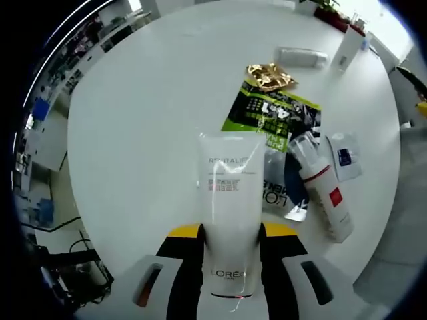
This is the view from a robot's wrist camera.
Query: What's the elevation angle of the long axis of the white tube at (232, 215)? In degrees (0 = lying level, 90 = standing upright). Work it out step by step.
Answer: Ends: upper (231, 132); lower (232, 296)
Axis, lower to upper (right, down, forward): [-0.02, -1.00, -0.04]
Up: [-0.15, -0.28, -0.95]
Result: 19°
